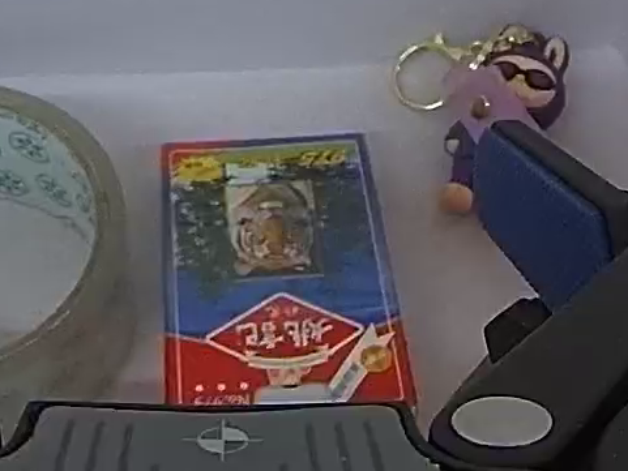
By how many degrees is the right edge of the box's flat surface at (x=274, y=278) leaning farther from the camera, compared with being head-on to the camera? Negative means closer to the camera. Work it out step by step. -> Normal (right, down, forward): x=0.06, y=-0.52, z=-0.85
Result: 2
